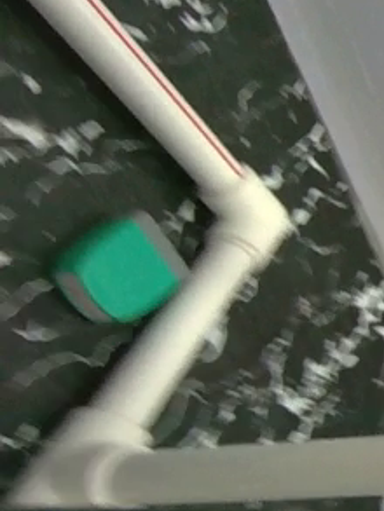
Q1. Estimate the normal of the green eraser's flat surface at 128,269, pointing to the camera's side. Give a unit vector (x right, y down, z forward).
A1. x=0.65, y=-0.09, z=-0.76

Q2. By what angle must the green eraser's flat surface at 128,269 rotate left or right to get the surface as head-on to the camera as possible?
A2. Turn it left by 37°.

